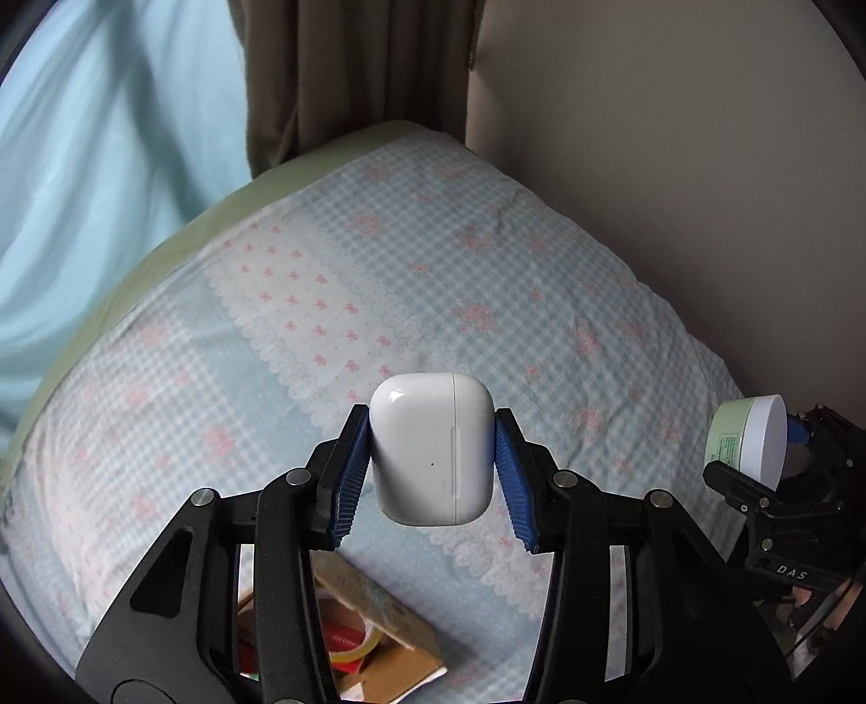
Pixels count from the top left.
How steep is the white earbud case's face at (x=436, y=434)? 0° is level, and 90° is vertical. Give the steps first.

Normal (right, down, forward): x=0.05, y=-0.24, z=-0.97
Up: x=0.11, y=-0.33, z=-0.94
Result: 7°

